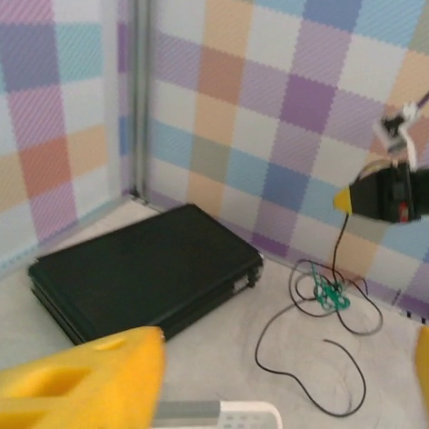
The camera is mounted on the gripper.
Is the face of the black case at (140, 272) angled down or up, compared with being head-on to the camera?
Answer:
up
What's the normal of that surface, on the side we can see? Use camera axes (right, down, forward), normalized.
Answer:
[0.12, -0.81, -0.57]
